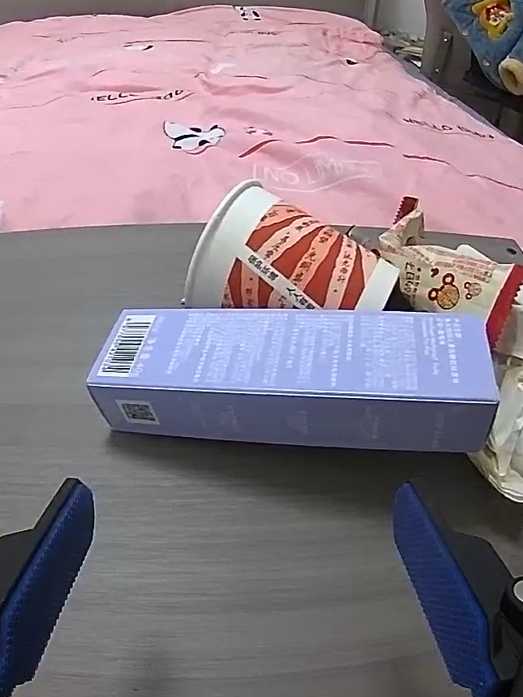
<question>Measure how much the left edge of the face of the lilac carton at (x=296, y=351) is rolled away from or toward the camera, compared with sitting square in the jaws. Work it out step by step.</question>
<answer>Normal (right, down, forward): x=-0.15, y=-0.68, z=-0.72
Line between the fingertips: x=1.00, y=0.01, z=0.05
Result: away by 11 deg</answer>
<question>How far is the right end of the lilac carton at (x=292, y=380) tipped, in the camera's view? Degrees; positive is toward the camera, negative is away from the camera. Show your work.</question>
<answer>Ends: right (x=497, y=391); left (x=86, y=368)
Axis, left to right (right, down, forward): x=0.97, y=0.04, z=-0.23
Result: 11</answer>
